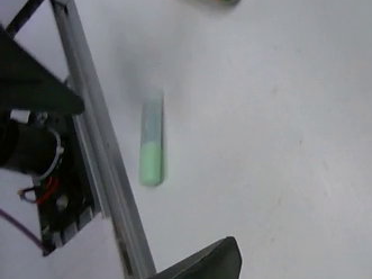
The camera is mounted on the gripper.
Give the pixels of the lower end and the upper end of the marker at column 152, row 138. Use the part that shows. column 151, row 186 and column 154, row 89
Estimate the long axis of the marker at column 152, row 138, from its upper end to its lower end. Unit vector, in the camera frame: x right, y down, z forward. x=-0.02, y=0.84, z=-0.55
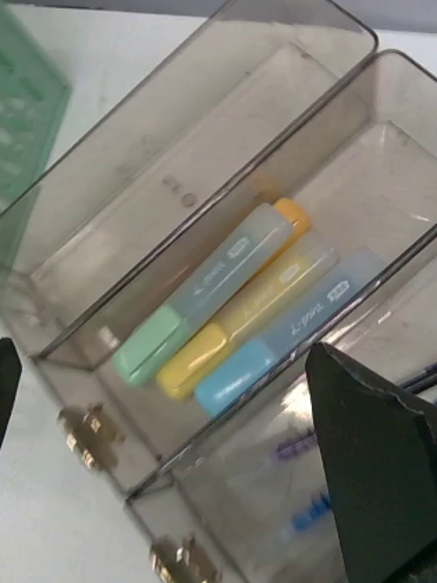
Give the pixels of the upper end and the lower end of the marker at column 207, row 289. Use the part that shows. column 294, row 202 and column 121, row 375
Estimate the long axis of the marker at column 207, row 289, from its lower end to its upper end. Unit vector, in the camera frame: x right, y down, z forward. x=0.70, y=-0.71, z=0.06
